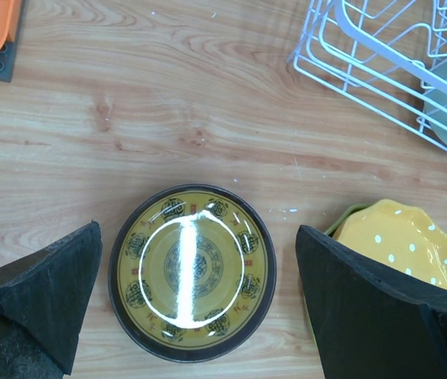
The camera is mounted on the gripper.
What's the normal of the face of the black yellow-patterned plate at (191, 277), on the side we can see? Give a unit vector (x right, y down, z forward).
x=0.38, y=-0.12, z=-0.92
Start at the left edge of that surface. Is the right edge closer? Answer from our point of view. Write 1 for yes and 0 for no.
0
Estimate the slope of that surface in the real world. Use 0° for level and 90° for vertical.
2 degrees.
